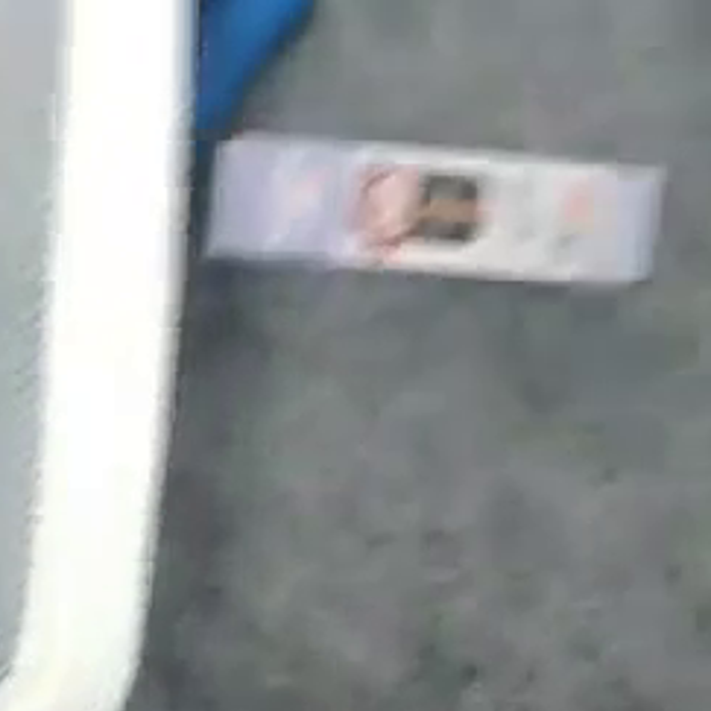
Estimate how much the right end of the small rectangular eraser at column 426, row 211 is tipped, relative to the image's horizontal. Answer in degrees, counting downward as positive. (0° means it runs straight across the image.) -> 5
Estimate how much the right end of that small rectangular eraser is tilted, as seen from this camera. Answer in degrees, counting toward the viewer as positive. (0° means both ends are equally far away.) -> -23
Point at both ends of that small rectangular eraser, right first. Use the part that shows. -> column 662, row 233 and column 210, row 193
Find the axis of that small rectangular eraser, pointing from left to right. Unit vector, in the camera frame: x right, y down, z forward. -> (0.93, 0.13, 0.36)
